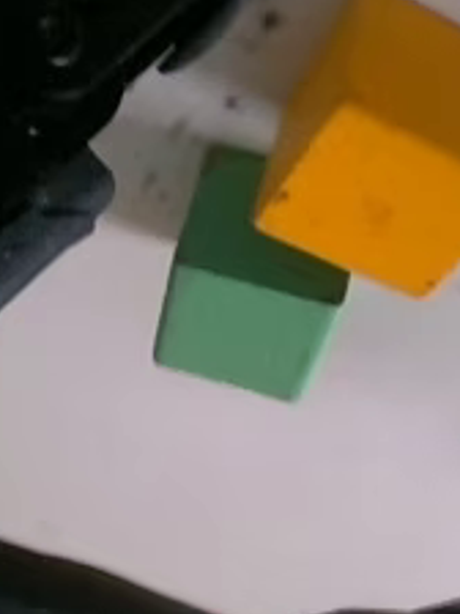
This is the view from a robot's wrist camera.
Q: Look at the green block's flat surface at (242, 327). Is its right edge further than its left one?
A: nope
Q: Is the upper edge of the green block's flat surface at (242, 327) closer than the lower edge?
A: yep
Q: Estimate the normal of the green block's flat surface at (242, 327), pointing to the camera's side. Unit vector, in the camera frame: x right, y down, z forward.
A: x=-0.20, y=0.72, z=-0.67
